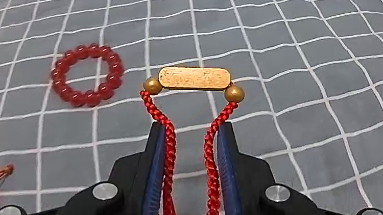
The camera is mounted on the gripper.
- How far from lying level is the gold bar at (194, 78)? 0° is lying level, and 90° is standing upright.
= 3 deg
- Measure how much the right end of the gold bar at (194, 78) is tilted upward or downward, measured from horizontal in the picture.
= 1 deg down
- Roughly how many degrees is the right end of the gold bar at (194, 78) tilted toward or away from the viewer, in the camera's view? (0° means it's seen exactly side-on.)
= 2 deg away
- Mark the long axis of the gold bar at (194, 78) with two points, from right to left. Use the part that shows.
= (231, 79) and (158, 77)
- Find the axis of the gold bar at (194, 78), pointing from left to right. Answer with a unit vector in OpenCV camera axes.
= (1.00, 0.02, 0.02)
